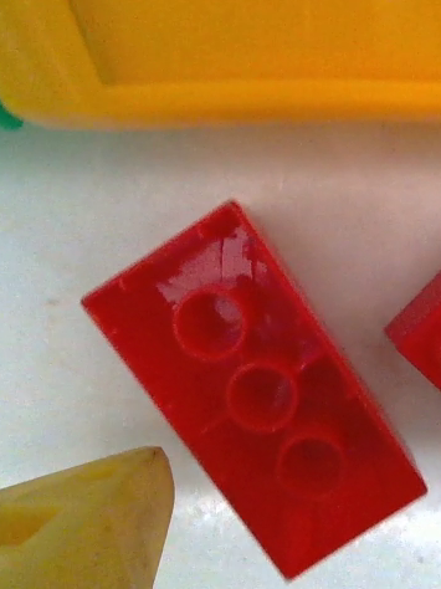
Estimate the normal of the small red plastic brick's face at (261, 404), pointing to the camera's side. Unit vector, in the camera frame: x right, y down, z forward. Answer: [-0.18, 0.10, -0.98]
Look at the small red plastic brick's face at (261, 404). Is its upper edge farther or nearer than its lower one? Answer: Nearer.
